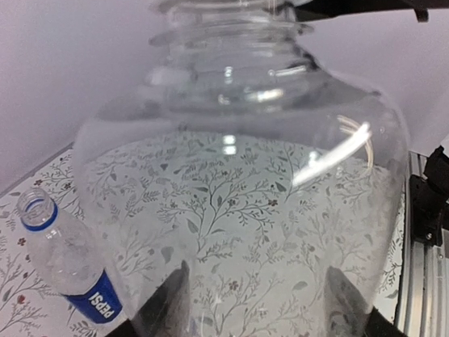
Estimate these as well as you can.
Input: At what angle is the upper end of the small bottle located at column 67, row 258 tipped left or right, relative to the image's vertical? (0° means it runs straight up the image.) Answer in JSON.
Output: {"direction": "left", "degrees": 34}
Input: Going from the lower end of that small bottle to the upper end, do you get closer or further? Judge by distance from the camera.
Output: closer
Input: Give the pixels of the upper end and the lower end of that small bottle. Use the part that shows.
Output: column 27, row 190 and column 115, row 321
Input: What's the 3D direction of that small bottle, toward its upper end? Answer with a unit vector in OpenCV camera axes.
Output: (-0.09, -0.83, -0.54)
